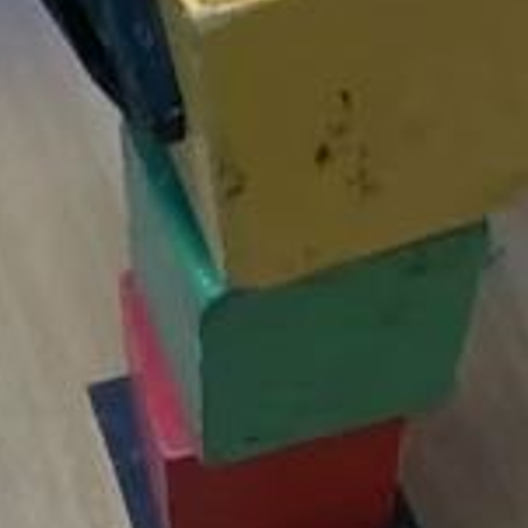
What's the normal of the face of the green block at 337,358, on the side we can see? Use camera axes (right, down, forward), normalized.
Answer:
x=0.30, y=0.68, z=-0.66
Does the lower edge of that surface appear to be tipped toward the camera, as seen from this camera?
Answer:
No.
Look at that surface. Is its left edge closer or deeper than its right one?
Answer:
Closer.
